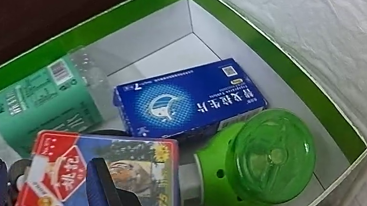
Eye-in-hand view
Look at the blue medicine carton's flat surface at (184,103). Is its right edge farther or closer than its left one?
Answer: farther
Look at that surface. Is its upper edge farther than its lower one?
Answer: yes
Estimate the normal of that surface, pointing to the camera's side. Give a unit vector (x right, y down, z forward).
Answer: [0.14, -0.65, -0.75]
